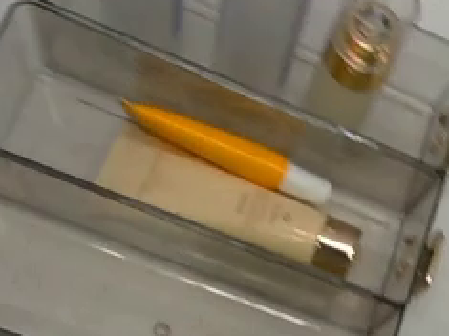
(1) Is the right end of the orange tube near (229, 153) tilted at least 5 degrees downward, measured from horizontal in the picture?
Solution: yes
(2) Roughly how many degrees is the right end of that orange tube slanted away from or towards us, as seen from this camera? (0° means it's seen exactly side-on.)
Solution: 11 degrees towards
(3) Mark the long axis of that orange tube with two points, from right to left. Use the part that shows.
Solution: (329, 196) and (122, 105)
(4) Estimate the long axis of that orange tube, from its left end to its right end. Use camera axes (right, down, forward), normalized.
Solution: (0.91, 0.37, -0.18)
